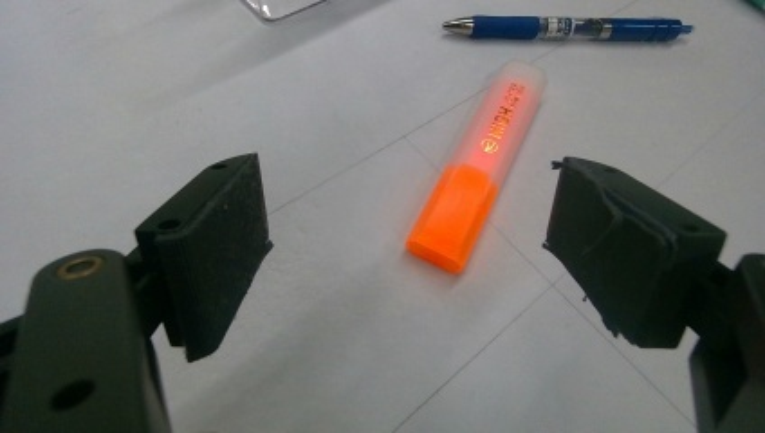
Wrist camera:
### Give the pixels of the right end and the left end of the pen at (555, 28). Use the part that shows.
(692, 30) and (442, 26)

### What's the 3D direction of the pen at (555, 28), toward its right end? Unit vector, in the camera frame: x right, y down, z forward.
[1.00, -0.02, 0.05]

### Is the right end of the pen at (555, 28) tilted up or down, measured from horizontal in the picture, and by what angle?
down by 1 deg

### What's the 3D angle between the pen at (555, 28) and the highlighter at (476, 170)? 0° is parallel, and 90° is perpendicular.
59 deg

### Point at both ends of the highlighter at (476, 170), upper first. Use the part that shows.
(530, 66) and (427, 263)

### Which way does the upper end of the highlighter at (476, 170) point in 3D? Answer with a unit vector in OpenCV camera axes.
[0.48, -0.76, 0.44]

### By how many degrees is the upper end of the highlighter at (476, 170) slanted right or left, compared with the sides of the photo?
right by 28 deg

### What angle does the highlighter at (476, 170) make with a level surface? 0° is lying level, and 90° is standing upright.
1 deg

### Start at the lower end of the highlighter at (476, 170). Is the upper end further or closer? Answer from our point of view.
further

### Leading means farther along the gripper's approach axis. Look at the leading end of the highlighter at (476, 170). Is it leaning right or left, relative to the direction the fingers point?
right

